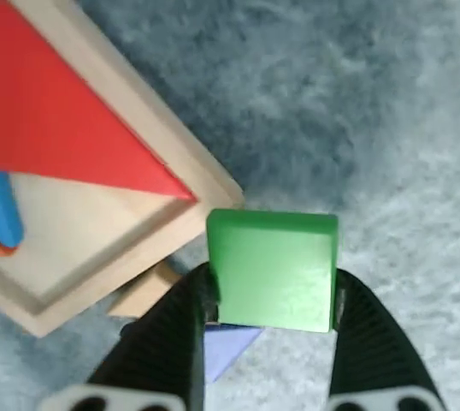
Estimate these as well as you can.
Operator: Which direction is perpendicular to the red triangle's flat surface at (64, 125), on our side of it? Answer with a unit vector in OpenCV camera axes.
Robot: x=-0.19, y=0.50, z=-0.85
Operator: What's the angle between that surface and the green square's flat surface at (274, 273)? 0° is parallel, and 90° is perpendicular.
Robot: 8 deg
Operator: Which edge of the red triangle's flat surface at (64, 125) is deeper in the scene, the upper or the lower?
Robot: Lower
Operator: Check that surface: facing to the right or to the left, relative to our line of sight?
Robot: Left
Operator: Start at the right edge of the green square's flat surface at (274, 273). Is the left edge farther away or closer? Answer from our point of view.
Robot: Farther away
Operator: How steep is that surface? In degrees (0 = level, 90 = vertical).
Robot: 8 deg
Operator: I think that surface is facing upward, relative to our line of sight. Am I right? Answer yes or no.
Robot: No
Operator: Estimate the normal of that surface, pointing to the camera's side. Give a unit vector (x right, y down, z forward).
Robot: x=-0.27, y=0.40, z=-0.88
